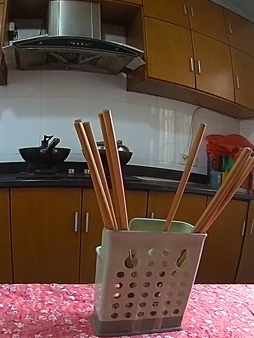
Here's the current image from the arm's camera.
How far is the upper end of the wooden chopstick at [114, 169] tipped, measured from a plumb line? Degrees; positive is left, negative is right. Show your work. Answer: Ends: upper [102, 110]; lower [124, 230]
Axis, lower to upper (right, down, forward): x=-0.11, y=-0.86, z=-0.49
Up: x=0.07, y=-1.00, z=0.01
Result: 13
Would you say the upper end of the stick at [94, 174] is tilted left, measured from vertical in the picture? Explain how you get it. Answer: Ends: upper [77, 120]; lower [110, 229]
Result: Yes.
